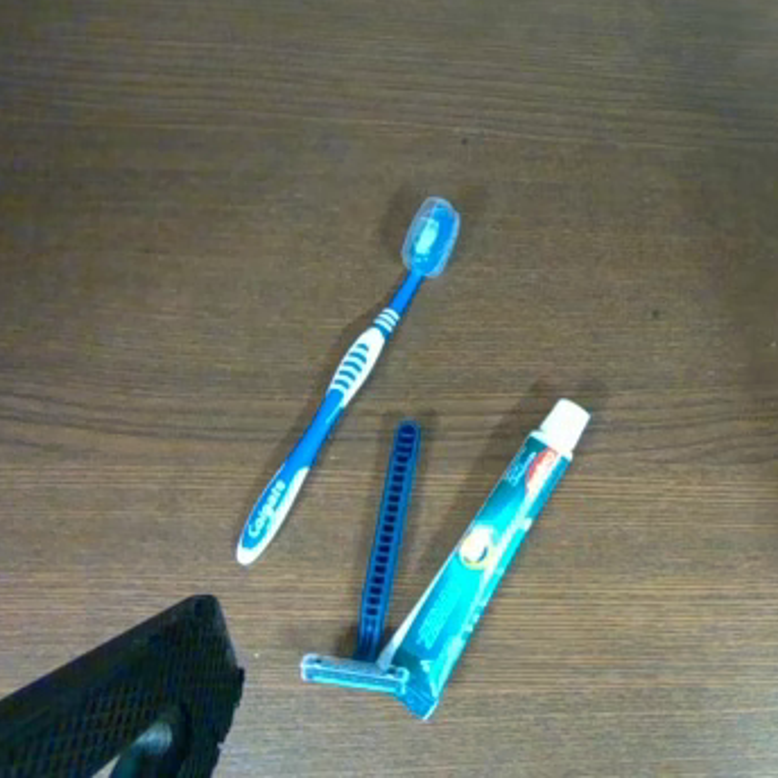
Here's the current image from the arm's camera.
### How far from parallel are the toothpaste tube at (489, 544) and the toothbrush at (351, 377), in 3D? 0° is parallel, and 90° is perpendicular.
6 degrees

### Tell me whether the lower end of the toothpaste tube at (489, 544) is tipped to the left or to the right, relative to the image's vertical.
to the left

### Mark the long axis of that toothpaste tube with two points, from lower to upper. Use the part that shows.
(395, 702) and (573, 403)

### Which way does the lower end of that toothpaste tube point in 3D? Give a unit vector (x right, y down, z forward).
[-0.53, 0.85, -0.03]

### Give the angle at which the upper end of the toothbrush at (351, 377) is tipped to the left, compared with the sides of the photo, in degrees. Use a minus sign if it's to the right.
-31

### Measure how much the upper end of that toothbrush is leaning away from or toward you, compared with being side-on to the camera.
away from me by 7 degrees

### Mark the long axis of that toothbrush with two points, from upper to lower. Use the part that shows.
(456, 207) and (238, 562)

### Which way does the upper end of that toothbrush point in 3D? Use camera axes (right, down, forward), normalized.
[0.49, -0.86, 0.12]

